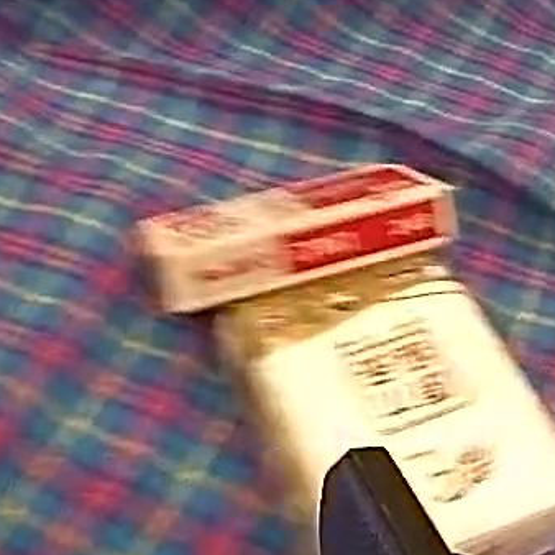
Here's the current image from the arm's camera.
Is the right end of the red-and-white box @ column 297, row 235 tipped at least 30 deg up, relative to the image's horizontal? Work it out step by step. Ends: right column 452, row 193; left column 141, row 275
Result: No
